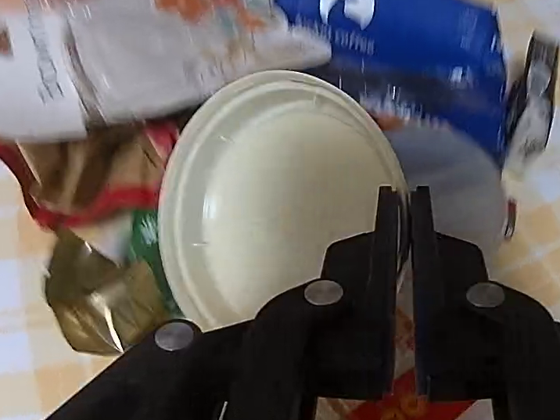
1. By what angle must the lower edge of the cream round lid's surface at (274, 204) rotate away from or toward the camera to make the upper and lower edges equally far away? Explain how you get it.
Normal (right, down, forward): x=-0.32, y=-0.01, z=-0.95
Result: turn it away from the camera by 1°
